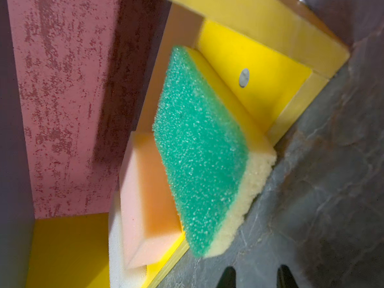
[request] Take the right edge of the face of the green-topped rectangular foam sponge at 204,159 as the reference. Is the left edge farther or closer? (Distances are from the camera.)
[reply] farther
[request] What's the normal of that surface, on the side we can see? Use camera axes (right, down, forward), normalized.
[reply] [-0.88, -0.05, -0.47]
